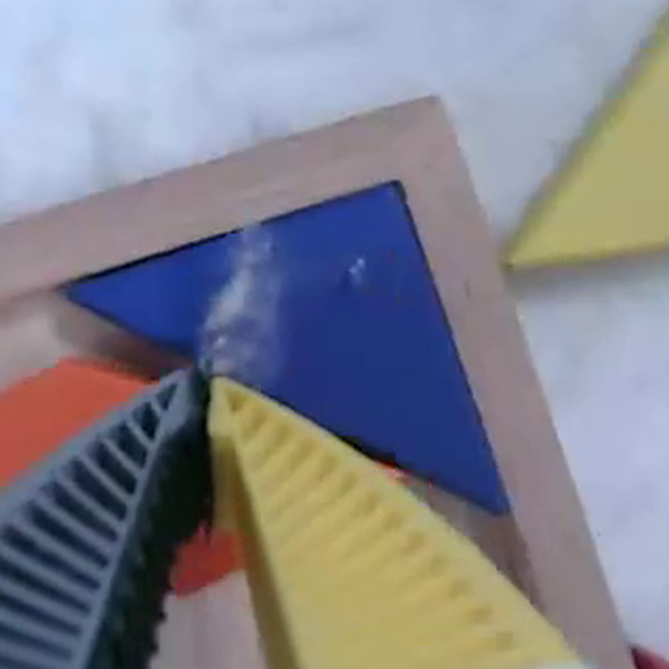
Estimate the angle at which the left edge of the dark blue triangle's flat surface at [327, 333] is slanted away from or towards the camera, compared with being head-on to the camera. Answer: 8 deg towards the camera
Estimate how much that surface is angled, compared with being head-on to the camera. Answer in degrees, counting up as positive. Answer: -5
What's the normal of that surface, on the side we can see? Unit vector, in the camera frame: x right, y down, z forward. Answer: [0.14, 0.09, -0.99]
